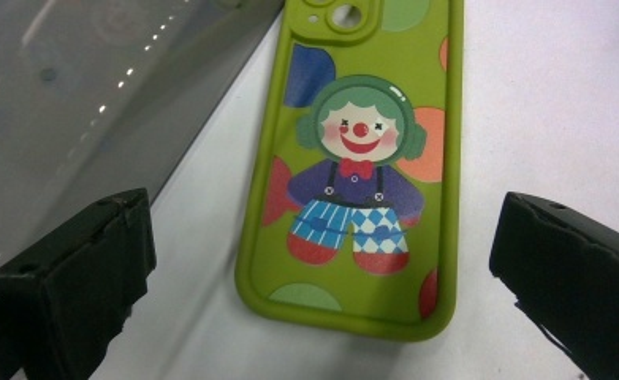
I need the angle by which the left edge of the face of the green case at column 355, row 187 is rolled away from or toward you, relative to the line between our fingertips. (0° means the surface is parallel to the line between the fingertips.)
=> Away by 5 degrees
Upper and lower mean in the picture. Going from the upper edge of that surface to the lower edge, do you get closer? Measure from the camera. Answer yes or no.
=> Yes
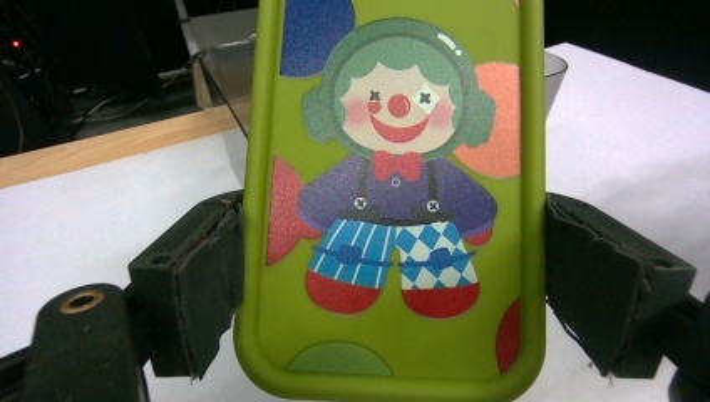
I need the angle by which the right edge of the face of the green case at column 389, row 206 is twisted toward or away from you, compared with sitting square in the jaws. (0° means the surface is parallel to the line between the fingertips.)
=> Toward by 1 degree
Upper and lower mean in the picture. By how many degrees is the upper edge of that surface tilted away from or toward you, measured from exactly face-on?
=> Away by 4 degrees
